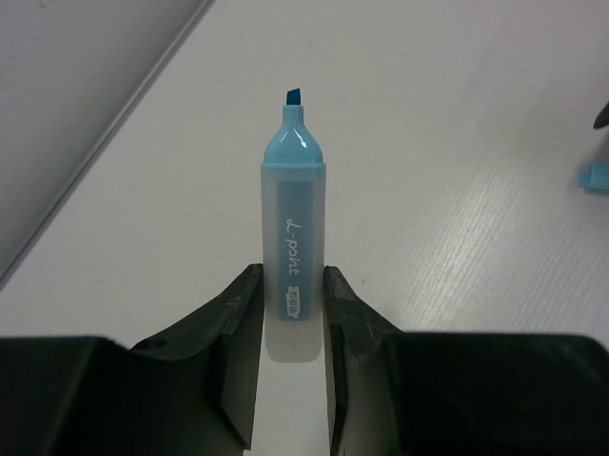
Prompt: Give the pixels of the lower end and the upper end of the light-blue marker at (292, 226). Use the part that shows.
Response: (291, 360) and (293, 89)

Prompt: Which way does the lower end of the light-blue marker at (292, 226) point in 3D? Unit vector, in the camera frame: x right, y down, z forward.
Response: (-0.01, 0.97, 0.24)

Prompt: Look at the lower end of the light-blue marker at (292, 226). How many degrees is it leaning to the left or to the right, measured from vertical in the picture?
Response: 0 degrees.

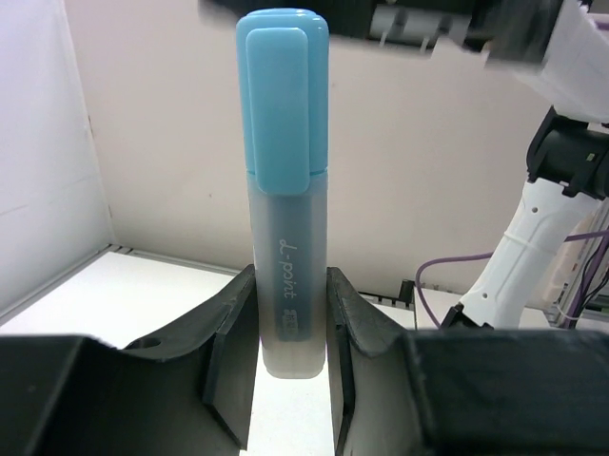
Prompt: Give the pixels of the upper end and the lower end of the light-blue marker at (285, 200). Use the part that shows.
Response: (277, 9) and (293, 378)

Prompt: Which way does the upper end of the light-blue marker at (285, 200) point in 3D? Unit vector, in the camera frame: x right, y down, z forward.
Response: (-0.02, -0.90, -0.44)

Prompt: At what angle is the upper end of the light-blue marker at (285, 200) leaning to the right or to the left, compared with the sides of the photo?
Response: 2 degrees to the left.

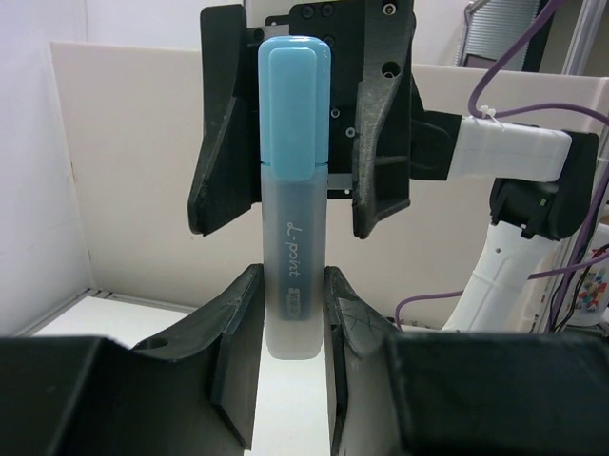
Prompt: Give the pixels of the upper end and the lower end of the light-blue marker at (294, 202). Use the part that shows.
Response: (297, 36) and (290, 358)

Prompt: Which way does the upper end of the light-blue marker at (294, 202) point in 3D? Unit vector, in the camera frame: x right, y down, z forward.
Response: (0.03, -0.94, -0.35)

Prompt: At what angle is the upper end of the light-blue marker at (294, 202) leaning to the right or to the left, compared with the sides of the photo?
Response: 1 degree to the right.

